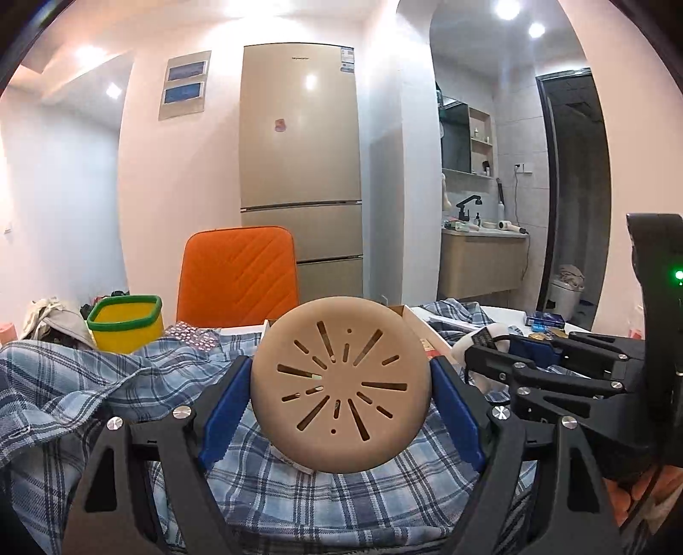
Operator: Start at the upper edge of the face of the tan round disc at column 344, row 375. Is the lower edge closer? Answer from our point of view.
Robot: yes
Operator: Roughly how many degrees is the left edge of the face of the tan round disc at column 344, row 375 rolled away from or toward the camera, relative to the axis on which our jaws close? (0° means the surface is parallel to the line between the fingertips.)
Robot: away by 2°
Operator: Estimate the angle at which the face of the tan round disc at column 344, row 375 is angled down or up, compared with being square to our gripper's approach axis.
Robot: up by 43°
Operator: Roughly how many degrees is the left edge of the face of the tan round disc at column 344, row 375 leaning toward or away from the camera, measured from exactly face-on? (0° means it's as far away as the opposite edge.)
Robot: away by 1°
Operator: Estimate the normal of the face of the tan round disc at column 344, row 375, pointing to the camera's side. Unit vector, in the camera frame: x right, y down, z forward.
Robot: x=-0.03, y=-0.49, z=-0.87
